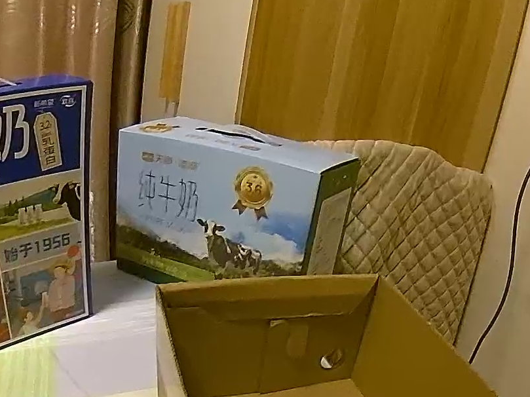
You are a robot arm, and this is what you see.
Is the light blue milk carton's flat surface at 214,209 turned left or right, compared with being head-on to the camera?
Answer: left
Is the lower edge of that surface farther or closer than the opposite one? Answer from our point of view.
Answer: farther
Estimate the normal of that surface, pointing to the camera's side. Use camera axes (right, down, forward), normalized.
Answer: (-0.47, 0.19, -0.86)
